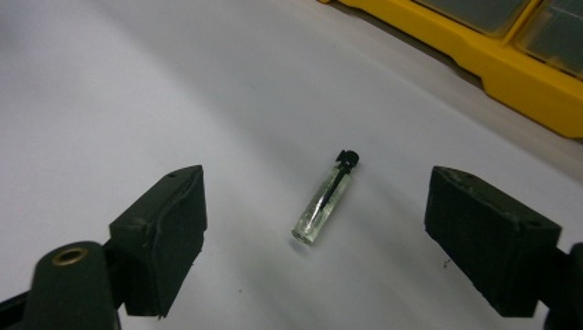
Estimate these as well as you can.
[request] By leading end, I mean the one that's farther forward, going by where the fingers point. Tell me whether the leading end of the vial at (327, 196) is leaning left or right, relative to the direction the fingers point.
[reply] Right.
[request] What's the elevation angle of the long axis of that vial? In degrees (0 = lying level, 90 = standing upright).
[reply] 4 degrees.
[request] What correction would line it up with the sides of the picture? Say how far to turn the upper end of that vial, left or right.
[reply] Turn it 32 degrees left.
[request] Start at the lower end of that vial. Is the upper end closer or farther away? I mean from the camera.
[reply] Farther away.
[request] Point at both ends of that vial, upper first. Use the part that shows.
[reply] (354, 152) and (299, 241)
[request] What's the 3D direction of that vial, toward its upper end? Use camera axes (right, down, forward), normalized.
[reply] [0.53, -0.73, 0.44]
